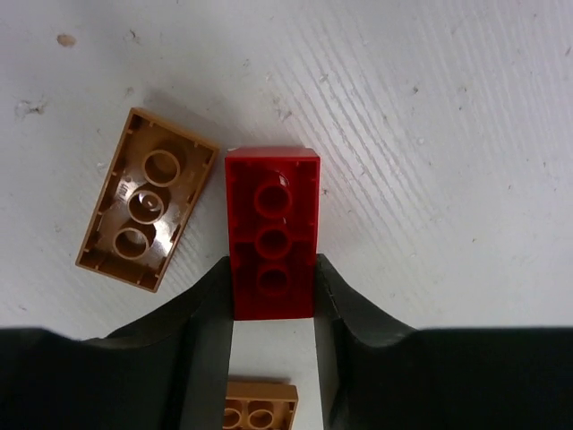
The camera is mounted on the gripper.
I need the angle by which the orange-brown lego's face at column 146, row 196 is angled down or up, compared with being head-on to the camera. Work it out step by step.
Normal (right, down, forward): [0.13, 0.37, -0.92]
Result: 19° down

